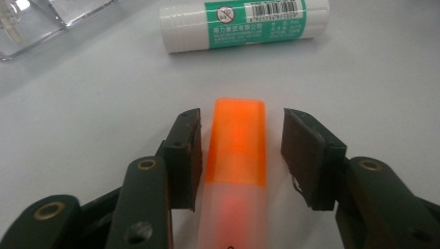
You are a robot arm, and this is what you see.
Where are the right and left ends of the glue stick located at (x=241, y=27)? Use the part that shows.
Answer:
(x=328, y=21) and (x=161, y=32)
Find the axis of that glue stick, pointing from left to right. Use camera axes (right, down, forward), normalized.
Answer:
x=0.99, y=-0.10, z=0.08
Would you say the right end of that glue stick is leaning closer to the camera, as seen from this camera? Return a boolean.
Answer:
false
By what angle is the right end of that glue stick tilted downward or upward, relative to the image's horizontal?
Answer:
up by 4 deg
